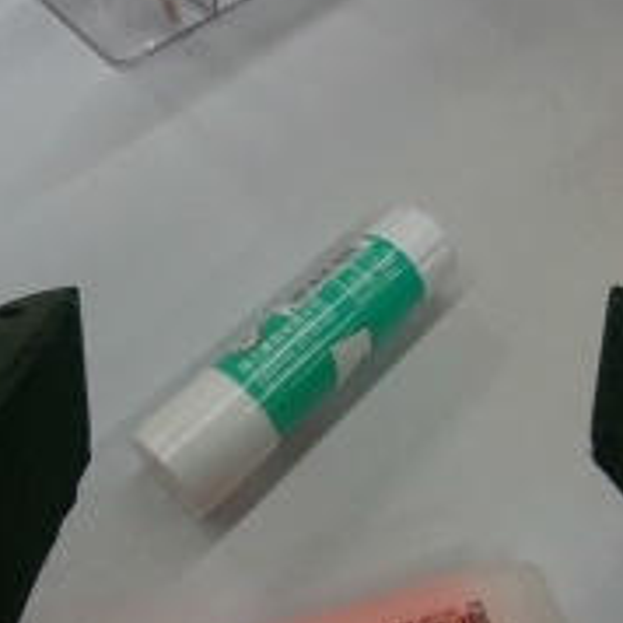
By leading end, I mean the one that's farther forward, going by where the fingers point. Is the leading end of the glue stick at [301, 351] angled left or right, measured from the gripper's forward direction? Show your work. Ends: right [437, 224]; left [162, 480]
Axis, left to right (right, down, forward): [0.68, -0.62, 0.39]
Fingers: [-0.04, -0.34, 0.94]
Result: right
